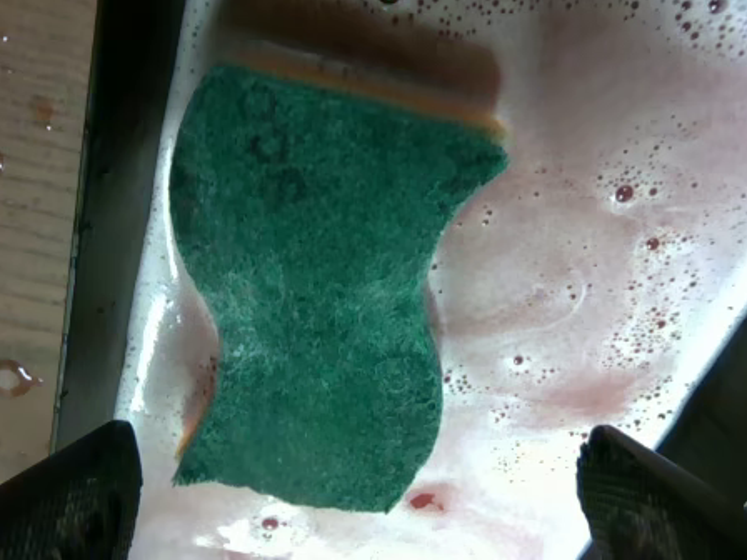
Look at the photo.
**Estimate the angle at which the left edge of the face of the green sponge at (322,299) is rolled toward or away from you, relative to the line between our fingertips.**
2 degrees away

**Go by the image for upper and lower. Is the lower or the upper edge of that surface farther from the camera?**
Lower

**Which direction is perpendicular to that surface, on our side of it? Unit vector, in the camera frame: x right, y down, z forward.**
[-0.01, 0.45, -0.89]

